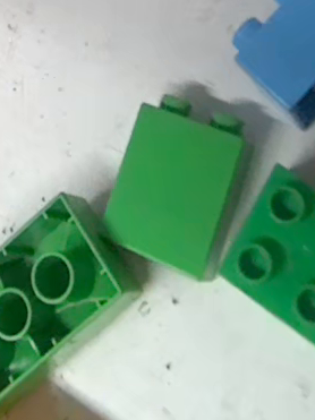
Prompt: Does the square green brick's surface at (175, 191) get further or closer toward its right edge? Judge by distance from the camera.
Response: closer

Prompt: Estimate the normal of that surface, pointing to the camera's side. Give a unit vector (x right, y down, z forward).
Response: x=-0.28, y=-0.07, z=-0.96

